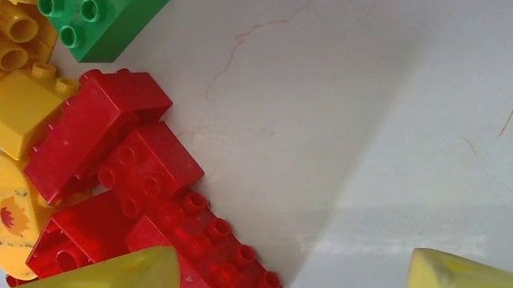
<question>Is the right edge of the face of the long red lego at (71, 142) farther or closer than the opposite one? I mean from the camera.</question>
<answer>closer</answer>
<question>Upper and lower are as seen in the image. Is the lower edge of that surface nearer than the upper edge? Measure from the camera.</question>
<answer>no</answer>
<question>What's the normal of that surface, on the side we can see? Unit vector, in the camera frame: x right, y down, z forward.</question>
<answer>x=-0.38, y=0.24, z=-0.90</answer>
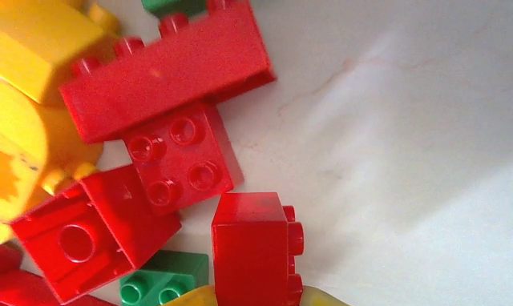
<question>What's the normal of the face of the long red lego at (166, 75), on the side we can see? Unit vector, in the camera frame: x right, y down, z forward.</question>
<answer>x=-0.13, y=0.12, z=-0.98</answer>
